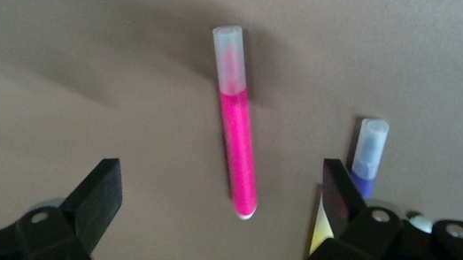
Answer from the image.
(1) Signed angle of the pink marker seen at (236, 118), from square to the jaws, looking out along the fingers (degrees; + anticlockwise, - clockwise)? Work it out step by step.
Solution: Ends: lower (247, 218); upper (226, 26)
Axis, upper to lower (right, down, forward): x=0.10, y=0.82, z=0.57
Fingers: x=0.04, y=-0.31, z=0.95
Result: 4
